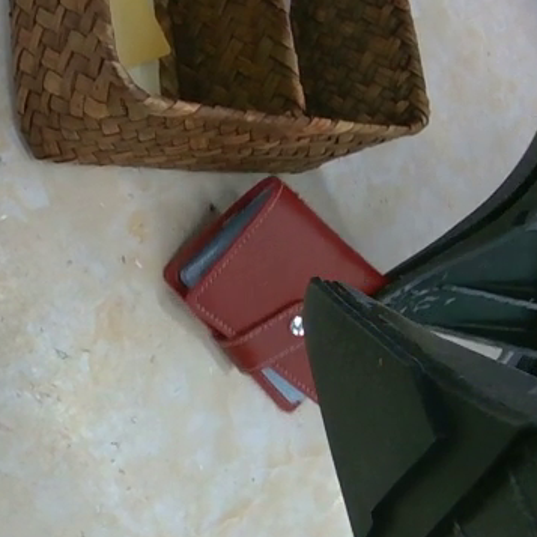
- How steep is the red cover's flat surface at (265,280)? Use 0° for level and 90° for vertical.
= 31°.
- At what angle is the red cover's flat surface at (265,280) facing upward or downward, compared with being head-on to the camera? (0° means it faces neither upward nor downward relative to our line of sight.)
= Downward by 12°.
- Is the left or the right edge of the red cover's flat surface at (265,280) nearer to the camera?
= The left edge.
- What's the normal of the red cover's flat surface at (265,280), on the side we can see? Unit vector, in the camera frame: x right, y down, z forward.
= [0.31, 0.19, -0.93]
